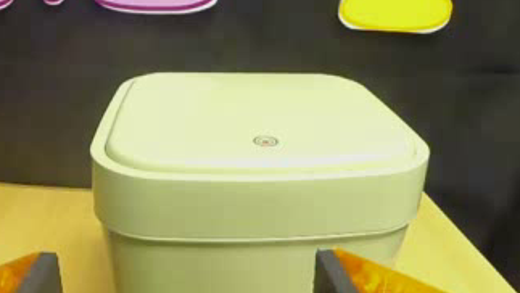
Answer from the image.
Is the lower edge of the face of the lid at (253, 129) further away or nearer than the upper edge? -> nearer
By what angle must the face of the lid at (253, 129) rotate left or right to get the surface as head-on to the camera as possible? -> turn it 6° left
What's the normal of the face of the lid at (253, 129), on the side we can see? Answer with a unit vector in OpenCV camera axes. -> [0.05, -0.90, -0.43]
